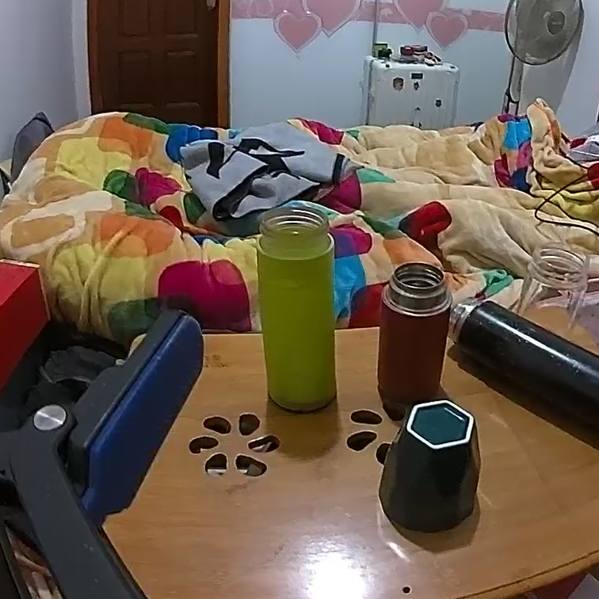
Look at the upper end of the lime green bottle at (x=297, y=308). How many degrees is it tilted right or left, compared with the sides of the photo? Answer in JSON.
{"direction": "left", "degrees": 3}
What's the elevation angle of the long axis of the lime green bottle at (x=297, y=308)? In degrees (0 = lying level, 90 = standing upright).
87°
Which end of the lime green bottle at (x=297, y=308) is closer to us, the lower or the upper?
upper
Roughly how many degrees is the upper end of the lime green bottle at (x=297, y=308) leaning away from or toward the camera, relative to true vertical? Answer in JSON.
{"direction": "away", "degrees": 3}
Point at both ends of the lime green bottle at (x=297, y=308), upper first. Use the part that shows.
(x=294, y=204) and (x=303, y=411)
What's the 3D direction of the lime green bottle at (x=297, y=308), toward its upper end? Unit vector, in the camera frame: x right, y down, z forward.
[-0.02, -0.85, -0.52]
